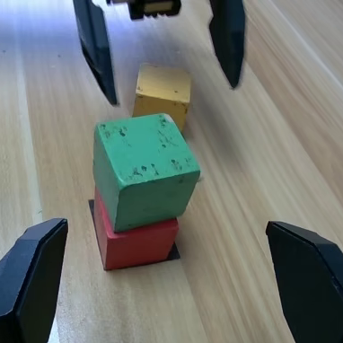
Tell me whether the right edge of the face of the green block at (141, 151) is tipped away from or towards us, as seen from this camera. away
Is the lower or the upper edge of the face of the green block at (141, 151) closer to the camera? lower
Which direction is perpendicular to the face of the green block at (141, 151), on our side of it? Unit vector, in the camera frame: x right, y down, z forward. x=0.19, y=-0.65, z=-0.73
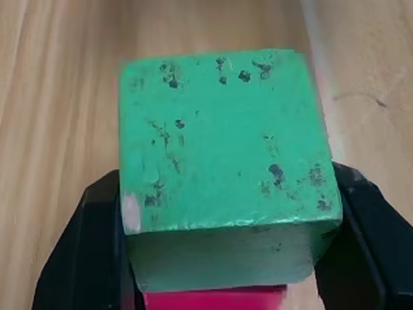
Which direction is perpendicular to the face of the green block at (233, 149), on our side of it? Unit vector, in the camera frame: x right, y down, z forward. x=0.03, y=-0.49, z=-0.87
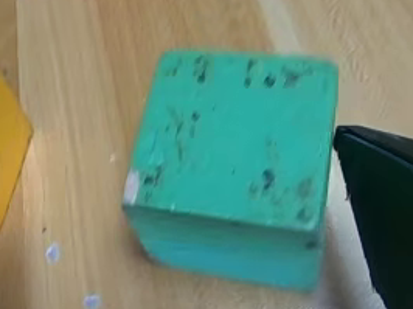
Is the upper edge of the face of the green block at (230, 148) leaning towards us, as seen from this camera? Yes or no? no
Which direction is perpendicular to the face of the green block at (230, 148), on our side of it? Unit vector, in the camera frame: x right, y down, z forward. x=-0.10, y=-0.47, z=-0.88
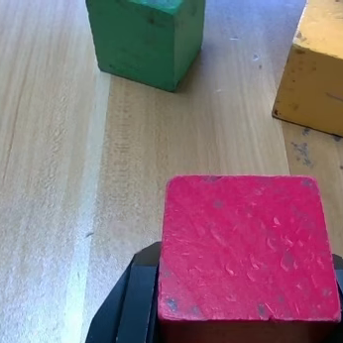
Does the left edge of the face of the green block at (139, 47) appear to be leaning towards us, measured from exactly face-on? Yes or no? no
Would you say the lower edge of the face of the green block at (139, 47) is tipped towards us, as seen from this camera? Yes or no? no
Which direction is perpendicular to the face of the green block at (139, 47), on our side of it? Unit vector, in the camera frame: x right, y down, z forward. x=-0.34, y=0.74, z=-0.58
